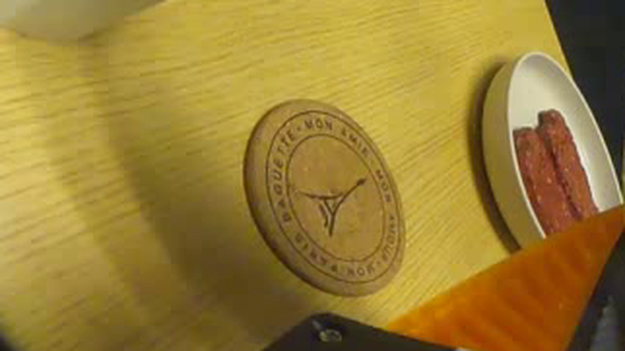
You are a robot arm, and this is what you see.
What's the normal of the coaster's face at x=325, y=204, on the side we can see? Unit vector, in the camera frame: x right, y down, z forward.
x=0.62, y=-0.21, z=-0.75
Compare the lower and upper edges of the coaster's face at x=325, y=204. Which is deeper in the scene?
upper
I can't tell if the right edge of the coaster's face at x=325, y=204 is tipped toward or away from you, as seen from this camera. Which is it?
away
